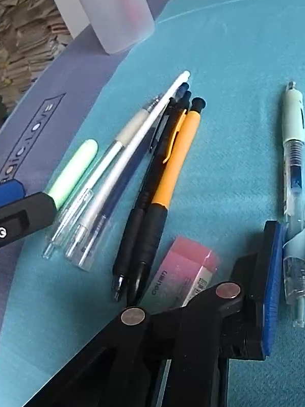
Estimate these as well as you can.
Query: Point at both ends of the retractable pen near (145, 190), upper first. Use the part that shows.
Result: (188, 85) and (113, 299)
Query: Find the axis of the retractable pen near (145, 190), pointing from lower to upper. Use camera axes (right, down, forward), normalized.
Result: x=0.30, y=-0.85, z=0.43
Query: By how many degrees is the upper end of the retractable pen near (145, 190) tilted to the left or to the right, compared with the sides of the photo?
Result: 19° to the right
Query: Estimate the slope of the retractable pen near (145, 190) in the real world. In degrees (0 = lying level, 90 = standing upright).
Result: 0°
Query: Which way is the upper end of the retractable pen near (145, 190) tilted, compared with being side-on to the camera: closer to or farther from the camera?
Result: farther from the camera
